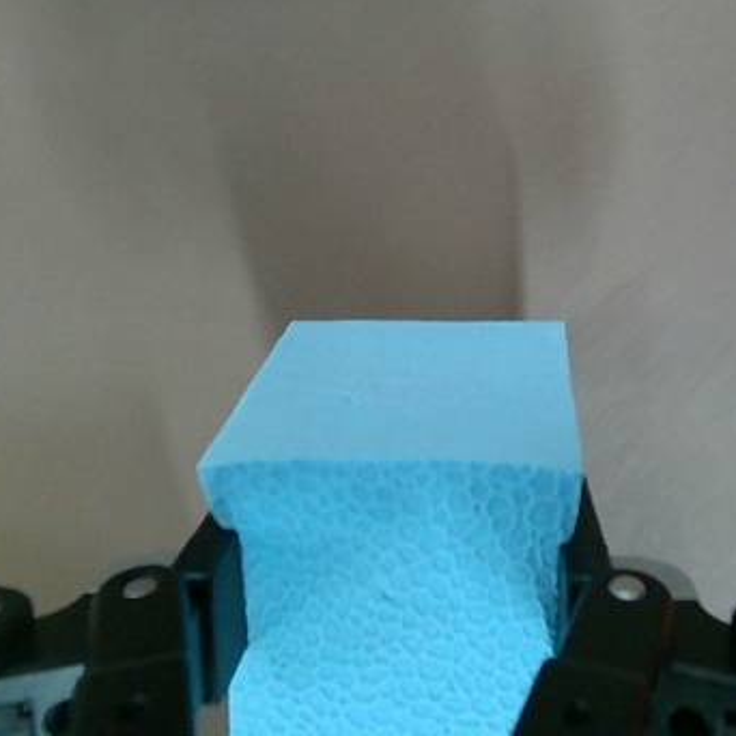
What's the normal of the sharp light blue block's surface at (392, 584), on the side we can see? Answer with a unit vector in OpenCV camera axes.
x=-0.15, y=0.37, z=-0.91
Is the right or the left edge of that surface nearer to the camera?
right
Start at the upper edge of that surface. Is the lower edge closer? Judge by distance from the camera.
no
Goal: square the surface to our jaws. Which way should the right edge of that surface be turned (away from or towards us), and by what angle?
turn it 3° away from us
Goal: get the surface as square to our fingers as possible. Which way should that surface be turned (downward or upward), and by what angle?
turn it 8° up
